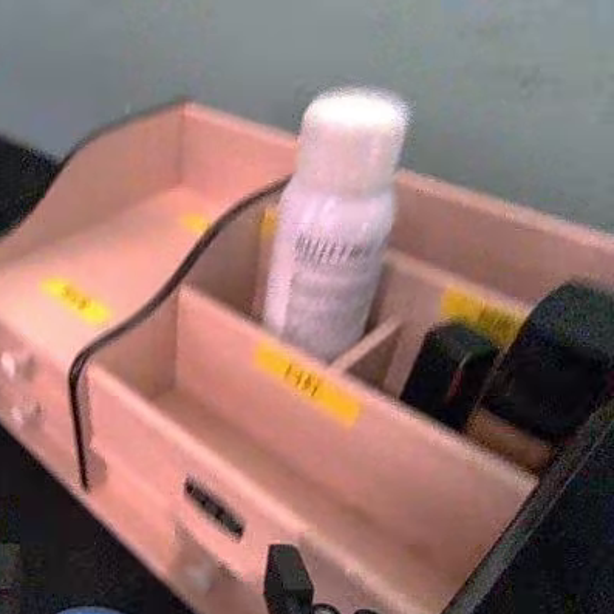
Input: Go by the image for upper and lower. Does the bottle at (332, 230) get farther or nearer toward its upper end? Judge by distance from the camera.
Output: Nearer.
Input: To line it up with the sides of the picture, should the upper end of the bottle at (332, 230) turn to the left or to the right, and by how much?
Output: Turn it left by 11 degrees.
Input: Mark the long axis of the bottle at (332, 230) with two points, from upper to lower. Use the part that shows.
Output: (359, 88) and (308, 358)
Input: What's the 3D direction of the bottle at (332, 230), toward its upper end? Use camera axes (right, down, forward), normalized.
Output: x=0.14, y=-0.87, z=-0.47
